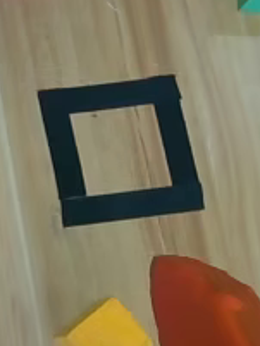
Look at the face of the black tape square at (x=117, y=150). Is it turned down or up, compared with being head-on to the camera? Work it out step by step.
Normal (right, down, forward): [0.30, -0.28, -0.91]
Result: up
